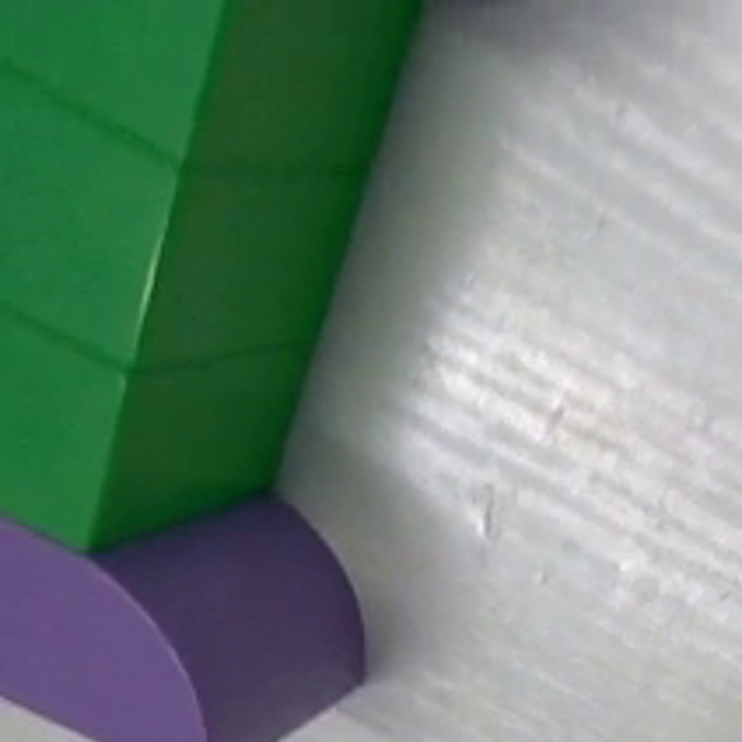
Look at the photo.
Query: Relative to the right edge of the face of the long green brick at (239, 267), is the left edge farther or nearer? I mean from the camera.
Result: Nearer
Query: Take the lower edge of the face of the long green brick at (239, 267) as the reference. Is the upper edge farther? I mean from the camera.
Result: Nope
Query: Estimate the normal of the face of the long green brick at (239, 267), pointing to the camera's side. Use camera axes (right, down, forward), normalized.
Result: [0.82, 0.43, -0.38]
